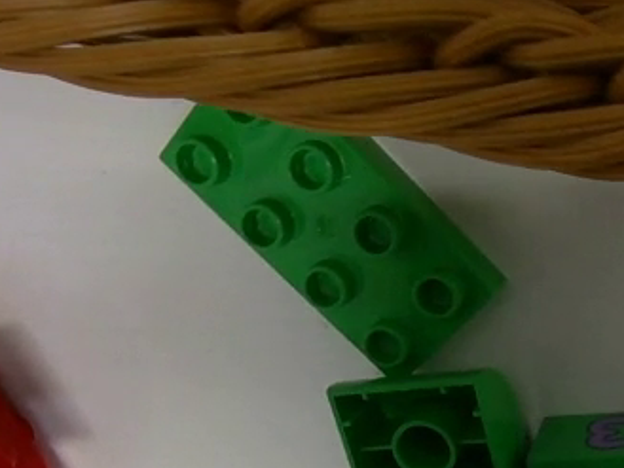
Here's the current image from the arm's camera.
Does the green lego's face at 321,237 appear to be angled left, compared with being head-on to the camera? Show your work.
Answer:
Normal (right, down, forward): [-0.45, 0.21, -0.87]
Result: Yes
